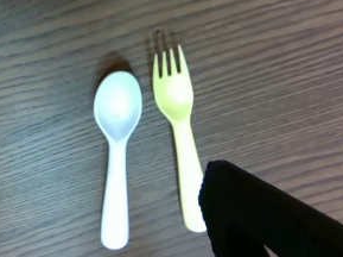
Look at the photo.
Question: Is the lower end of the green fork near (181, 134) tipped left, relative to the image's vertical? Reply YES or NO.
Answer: NO

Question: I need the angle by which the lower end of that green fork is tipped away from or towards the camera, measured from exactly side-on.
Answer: 36 deg away from the camera

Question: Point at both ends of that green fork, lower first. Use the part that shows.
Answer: (198, 231) and (166, 47)

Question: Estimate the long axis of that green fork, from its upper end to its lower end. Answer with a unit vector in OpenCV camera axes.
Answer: (0.11, 0.83, 0.55)

